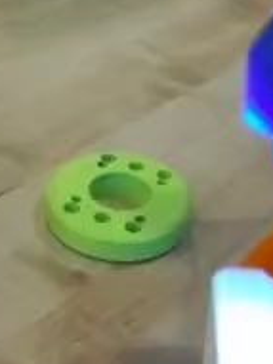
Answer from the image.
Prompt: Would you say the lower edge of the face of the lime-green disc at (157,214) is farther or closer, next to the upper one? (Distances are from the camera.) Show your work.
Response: Normal (right, down, forward): [0.08, -0.78, -0.62]
Result: closer

